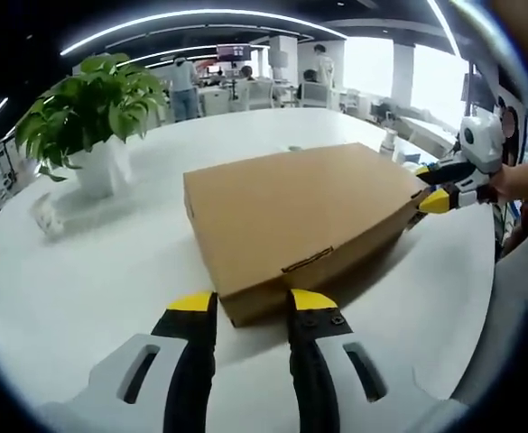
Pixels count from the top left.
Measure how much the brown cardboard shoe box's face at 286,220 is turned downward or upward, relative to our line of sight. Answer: Upward by 46 deg
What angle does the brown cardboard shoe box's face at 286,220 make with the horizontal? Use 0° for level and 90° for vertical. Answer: 1 deg
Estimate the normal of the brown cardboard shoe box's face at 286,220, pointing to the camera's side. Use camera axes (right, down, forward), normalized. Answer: (0.03, -0.74, -0.68)
